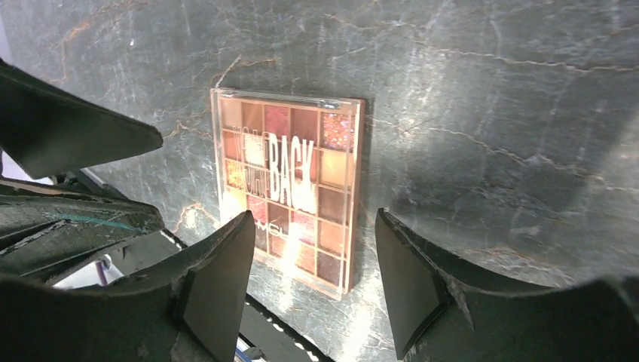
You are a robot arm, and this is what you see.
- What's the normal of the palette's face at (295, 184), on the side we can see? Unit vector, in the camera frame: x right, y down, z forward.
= [-0.60, 0.25, -0.76]
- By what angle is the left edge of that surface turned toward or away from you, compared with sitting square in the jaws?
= 37° away from me.
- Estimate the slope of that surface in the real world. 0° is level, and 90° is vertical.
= 1°.
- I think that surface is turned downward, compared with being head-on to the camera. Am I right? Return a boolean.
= True
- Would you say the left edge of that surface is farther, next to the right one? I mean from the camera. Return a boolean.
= True
